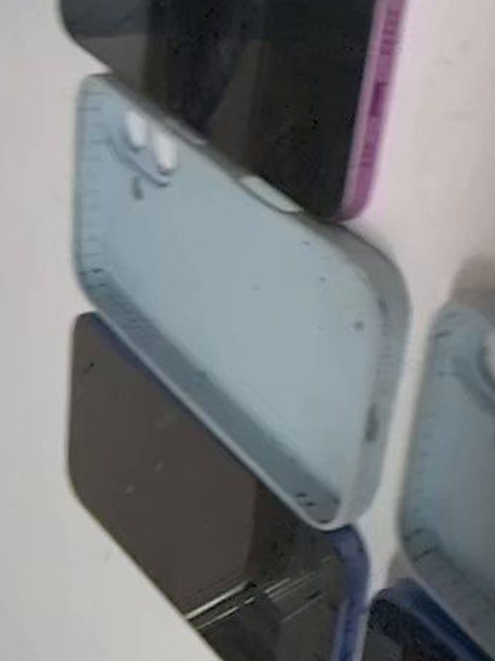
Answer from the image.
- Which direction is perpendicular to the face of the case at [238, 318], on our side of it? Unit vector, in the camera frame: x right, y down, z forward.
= x=-0.85, y=0.20, z=-0.49
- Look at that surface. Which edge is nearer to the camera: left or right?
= Right
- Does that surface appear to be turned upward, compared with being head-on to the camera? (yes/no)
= No
